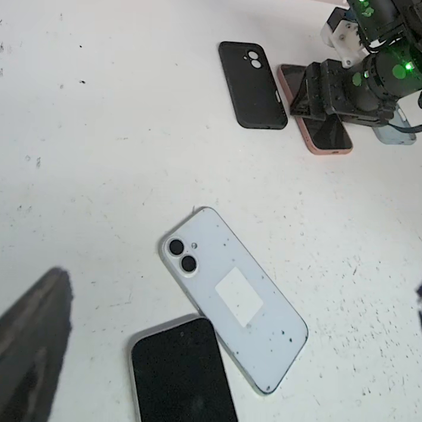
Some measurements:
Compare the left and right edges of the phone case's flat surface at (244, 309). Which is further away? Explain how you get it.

Normal (right, down, forward): (0.28, -0.48, -0.83)
Result: the right edge

